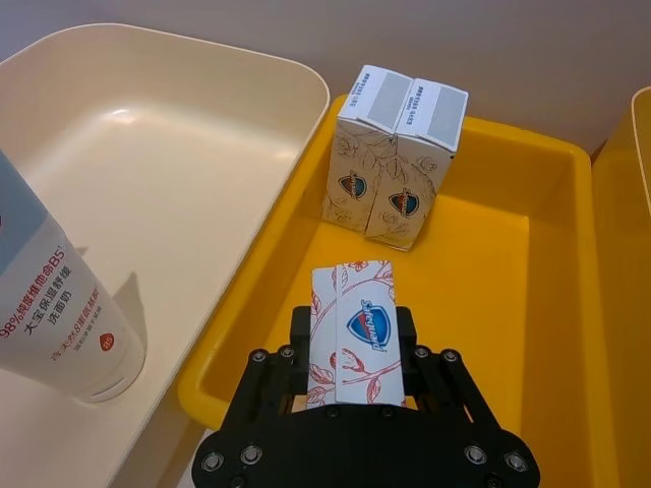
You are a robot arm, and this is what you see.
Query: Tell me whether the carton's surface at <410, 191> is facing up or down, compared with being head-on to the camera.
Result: down
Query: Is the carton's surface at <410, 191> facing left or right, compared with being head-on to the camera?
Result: left
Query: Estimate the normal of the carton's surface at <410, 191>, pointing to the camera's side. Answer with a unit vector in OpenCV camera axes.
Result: (-0.35, 0.74, -0.57)
